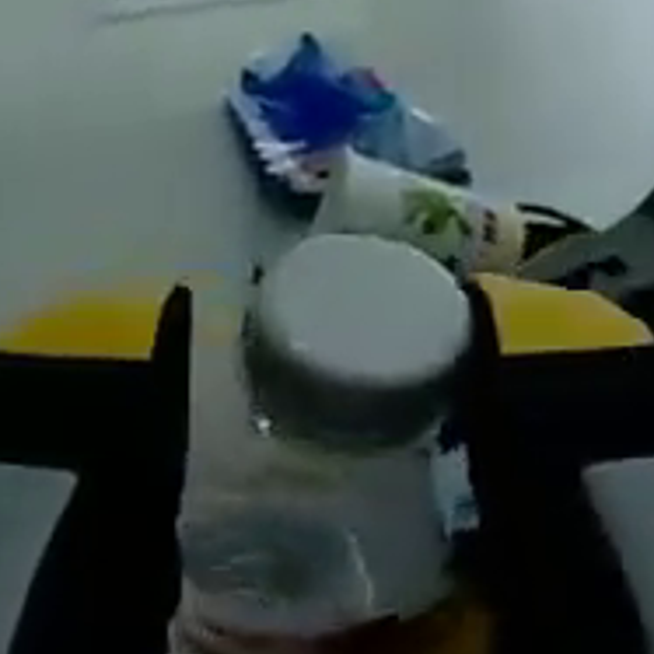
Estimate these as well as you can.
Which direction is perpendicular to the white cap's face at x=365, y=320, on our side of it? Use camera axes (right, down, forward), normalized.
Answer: (0.10, -0.53, -0.84)
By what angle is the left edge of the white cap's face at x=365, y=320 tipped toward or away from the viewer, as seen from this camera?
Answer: toward by 9°
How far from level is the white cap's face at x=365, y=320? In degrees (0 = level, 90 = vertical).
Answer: 10°
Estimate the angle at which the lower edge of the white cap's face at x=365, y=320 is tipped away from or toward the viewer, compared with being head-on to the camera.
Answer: toward by 33°
